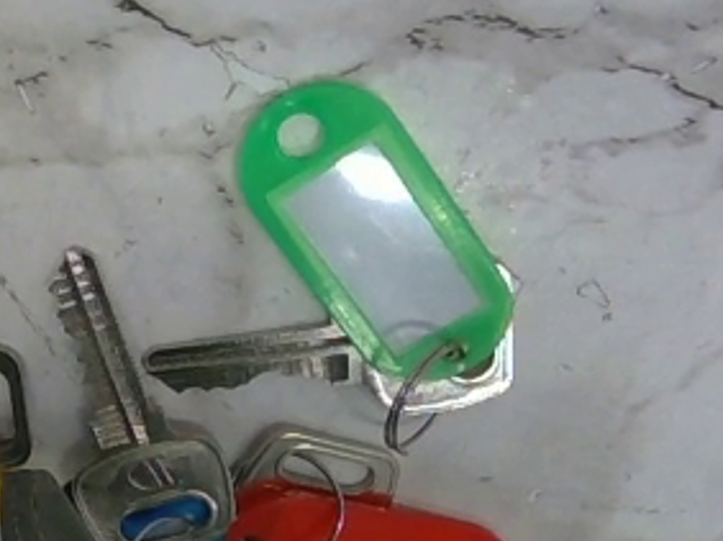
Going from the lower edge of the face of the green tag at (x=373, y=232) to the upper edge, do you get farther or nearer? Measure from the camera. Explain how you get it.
Normal (right, down, forward): x=0.15, y=0.39, z=-0.91
Result: nearer
